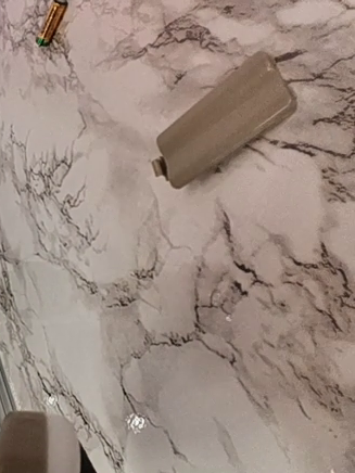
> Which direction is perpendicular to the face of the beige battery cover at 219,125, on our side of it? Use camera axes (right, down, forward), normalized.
(-0.63, -0.05, -0.77)
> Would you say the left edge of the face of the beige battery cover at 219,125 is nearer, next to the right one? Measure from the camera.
No
